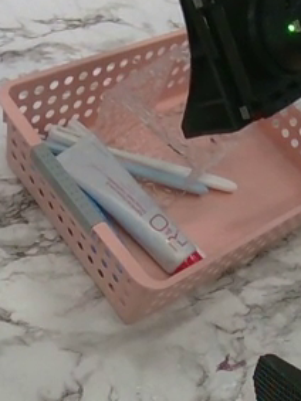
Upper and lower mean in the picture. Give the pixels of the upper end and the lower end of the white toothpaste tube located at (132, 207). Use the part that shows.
(71, 143) and (190, 269)
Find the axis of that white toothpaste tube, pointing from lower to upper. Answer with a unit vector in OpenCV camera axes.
[-0.67, -0.69, 0.28]
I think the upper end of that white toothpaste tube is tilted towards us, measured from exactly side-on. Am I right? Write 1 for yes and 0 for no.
0
